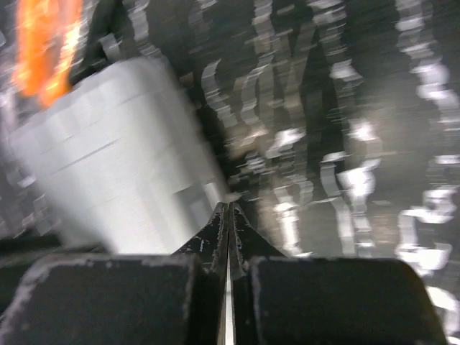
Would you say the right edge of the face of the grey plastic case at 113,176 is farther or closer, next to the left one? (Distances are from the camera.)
closer
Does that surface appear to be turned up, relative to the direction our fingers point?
yes
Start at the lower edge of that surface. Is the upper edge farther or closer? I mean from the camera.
closer
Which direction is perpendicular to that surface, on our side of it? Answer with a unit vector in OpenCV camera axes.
x=-0.32, y=0.30, z=-0.90
